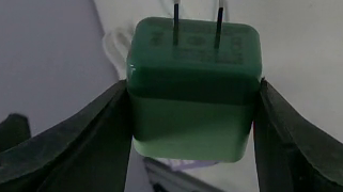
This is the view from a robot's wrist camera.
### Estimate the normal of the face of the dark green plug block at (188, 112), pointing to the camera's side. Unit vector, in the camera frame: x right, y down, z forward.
(-0.11, 0.69, -0.71)

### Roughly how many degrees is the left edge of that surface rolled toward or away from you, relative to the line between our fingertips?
away by 2°

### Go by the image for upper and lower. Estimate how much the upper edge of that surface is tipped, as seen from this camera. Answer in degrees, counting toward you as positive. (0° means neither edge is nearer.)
46

